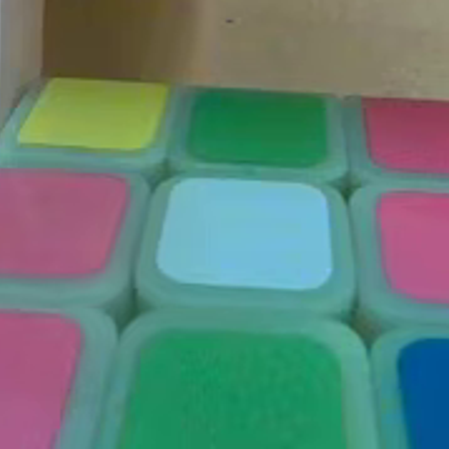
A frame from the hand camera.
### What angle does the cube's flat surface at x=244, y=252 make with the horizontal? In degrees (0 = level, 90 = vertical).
74°

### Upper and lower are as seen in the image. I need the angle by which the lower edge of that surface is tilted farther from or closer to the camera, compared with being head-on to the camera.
48° closer

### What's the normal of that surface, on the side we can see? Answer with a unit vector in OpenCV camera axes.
[0.00, -0.76, -0.65]

